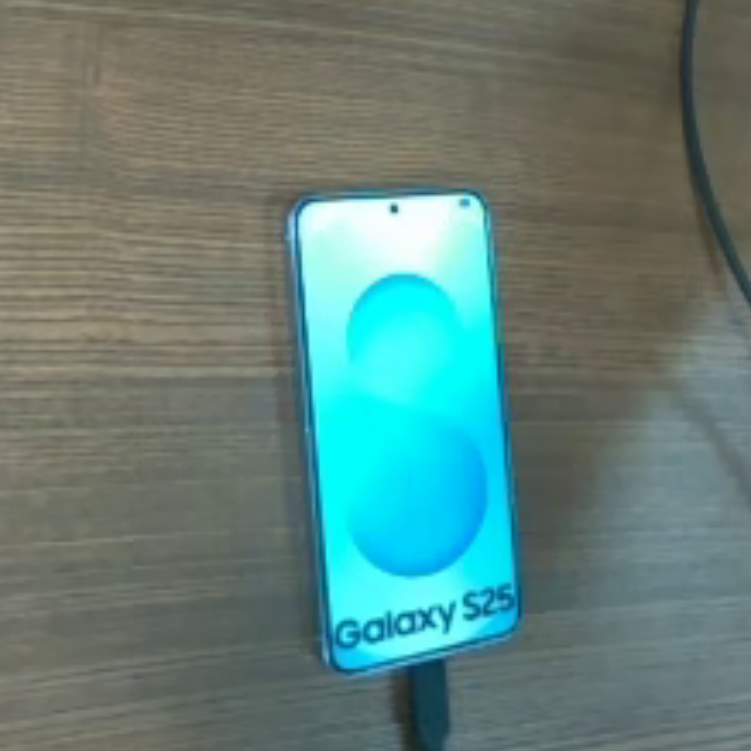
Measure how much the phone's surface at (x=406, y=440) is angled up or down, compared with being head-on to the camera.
down by 6°
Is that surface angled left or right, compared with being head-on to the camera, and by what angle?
right by 26°
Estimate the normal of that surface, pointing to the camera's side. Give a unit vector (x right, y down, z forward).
(0.42, 0.04, -0.91)
